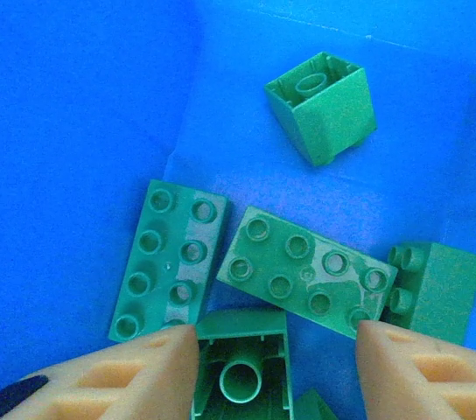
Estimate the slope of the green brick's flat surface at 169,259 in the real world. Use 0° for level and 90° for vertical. 4 deg
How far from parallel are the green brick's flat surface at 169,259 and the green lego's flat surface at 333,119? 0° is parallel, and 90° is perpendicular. 42 deg
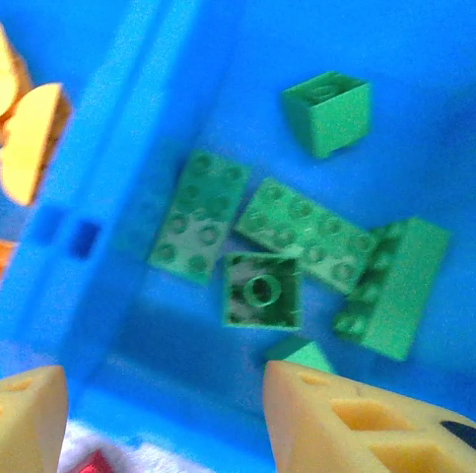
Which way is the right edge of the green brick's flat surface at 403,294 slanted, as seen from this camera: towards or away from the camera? away
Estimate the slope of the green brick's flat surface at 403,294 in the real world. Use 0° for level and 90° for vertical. 2 deg
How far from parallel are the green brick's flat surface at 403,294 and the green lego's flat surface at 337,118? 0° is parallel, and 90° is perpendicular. 46 deg
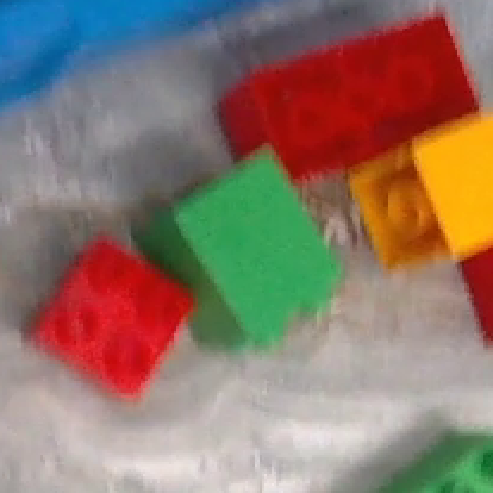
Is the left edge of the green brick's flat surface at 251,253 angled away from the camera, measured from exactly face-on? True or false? false
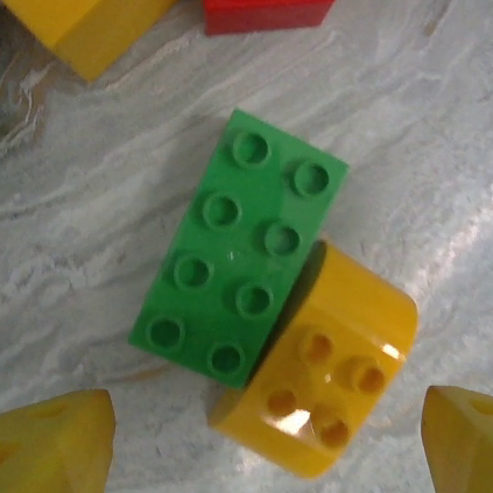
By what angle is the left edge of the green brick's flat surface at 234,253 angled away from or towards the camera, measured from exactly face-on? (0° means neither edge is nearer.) 2 deg towards
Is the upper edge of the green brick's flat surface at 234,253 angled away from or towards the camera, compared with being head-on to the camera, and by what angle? 8 deg towards
